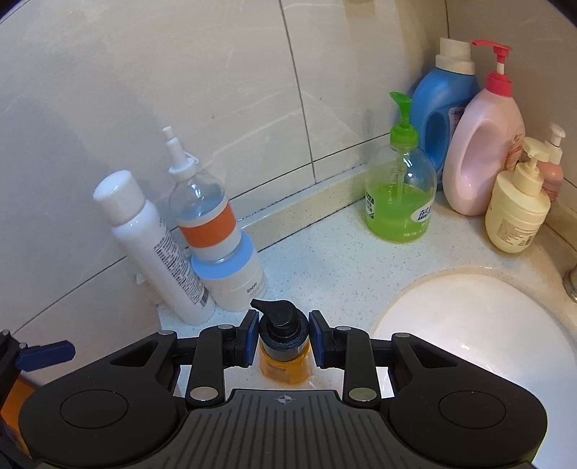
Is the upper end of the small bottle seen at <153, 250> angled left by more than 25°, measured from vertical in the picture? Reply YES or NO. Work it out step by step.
Ends: upper <108, 176>; lower <206, 320>
Result: YES
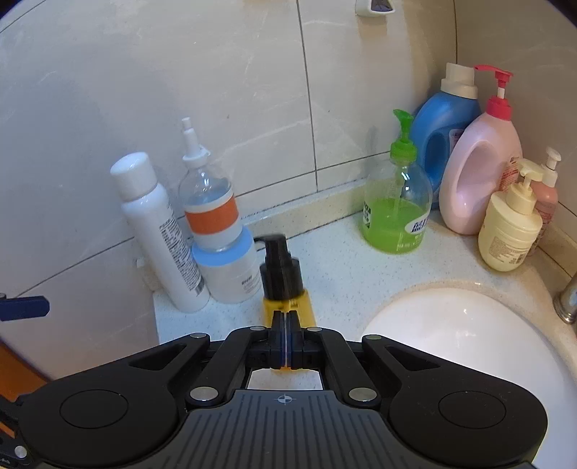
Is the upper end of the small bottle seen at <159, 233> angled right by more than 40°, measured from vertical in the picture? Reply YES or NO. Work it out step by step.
Ends: upper <128, 154>; lower <197, 310>
Result: NO
